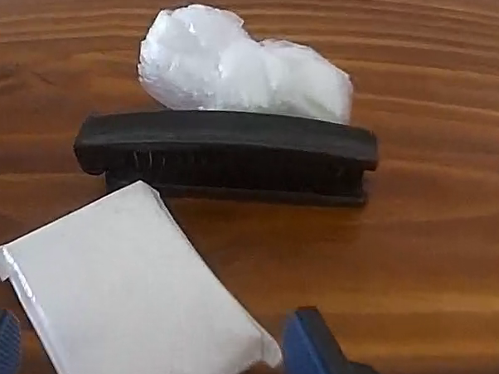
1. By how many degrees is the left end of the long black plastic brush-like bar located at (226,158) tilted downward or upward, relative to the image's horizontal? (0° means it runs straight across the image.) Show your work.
Ends: left (73,149); right (378,168)
Result: up by 4 deg
